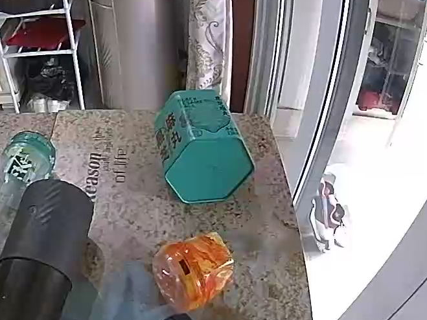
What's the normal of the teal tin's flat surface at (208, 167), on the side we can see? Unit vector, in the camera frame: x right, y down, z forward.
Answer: x=0.28, y=0.67, z=-0.69
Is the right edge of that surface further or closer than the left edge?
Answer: Further
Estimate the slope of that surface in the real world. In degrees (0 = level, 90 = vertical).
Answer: 90 deg
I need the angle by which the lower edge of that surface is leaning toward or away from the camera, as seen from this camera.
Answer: 45 deg away from the camera
